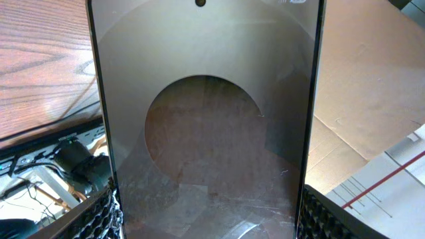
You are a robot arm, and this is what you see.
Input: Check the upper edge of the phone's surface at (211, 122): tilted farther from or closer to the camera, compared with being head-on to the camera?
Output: closer
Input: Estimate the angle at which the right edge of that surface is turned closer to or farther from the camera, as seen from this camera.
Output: 3° closer
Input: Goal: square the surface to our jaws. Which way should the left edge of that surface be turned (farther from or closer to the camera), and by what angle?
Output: turn it 2° closer to the camera
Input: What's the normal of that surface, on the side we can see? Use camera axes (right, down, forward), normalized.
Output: x=-0.04, y=0.27, z=-0.96
